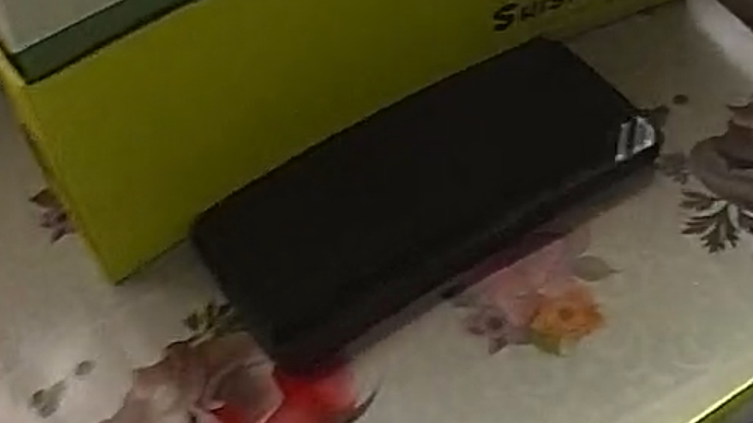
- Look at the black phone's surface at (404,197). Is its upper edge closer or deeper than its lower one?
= Deeper.
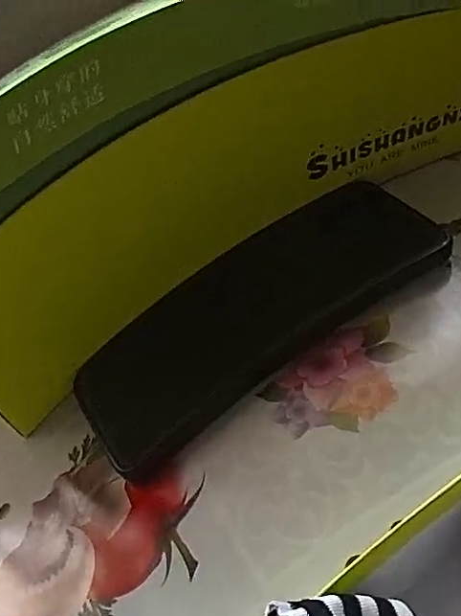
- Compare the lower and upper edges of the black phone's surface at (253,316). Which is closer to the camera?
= Lower.
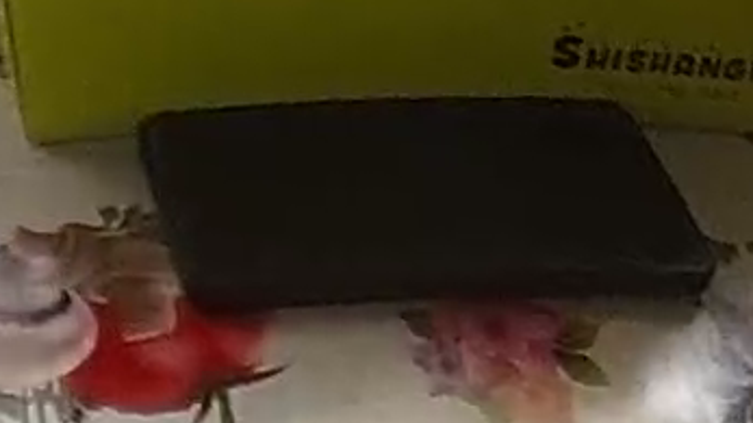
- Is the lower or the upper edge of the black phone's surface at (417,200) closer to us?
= Lower.
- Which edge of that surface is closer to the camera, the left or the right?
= Left.
